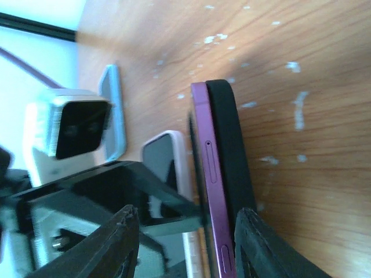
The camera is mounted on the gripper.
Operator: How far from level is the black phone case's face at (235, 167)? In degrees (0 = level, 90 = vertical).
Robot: 68 degrees
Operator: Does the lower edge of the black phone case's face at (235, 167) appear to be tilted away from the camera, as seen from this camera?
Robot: No
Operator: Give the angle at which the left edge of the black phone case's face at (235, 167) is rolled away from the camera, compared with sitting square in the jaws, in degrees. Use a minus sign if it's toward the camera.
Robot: -13
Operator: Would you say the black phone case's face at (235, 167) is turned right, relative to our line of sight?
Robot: Yes
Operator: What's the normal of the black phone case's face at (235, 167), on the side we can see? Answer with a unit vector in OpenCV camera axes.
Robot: x=0.20, y=-0.26, z=-0.95
